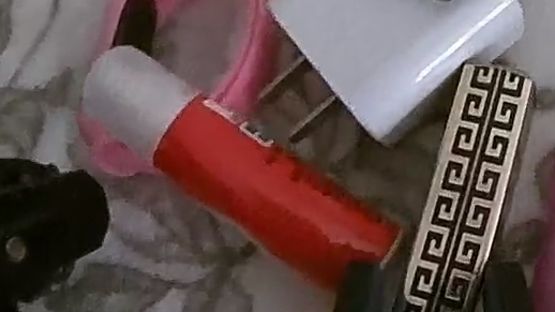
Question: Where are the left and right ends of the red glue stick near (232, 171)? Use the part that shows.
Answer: (91, 66) and (379, 270)

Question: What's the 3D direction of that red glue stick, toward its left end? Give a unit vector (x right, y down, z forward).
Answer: (-0.81, -0.55, 0.21)

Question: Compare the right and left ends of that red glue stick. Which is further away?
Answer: The left end

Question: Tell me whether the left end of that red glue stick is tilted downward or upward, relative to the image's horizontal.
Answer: Upward

